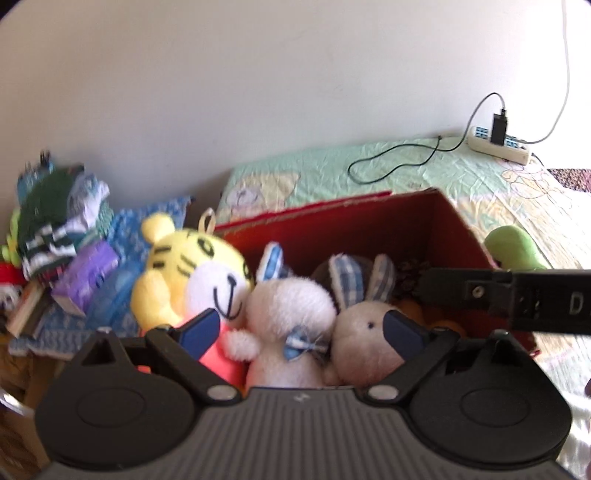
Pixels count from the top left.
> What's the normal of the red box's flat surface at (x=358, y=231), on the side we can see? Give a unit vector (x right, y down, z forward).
(0.05, 0.64, -0.77)
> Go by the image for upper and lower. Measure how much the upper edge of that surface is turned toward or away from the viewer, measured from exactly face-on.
toward the viewer by 39°
